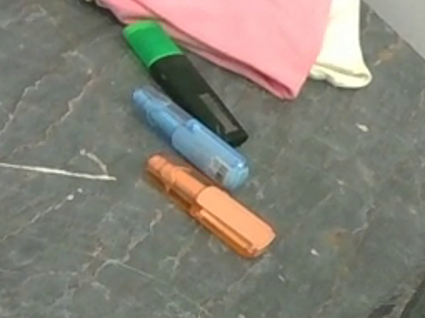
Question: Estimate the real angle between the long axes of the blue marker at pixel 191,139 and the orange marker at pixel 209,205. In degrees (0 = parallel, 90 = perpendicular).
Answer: 6°.

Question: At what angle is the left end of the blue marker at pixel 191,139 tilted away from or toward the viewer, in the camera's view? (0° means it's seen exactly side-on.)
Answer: Away by 25°.

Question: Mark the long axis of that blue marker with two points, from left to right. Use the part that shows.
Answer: 135,91 and 244,183

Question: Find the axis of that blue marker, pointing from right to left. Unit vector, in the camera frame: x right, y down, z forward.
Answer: x=-0.68, y=-0.62, z=0.39

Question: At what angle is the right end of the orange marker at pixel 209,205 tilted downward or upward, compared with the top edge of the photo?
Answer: Down by 39°.

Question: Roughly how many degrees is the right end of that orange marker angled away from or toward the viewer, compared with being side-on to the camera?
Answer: Toward by 15°.

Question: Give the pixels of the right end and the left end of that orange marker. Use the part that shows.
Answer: 266,250 and 150,157

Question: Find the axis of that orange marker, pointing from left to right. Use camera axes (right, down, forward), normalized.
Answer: x=0.72, y=0.63, z=-0.29

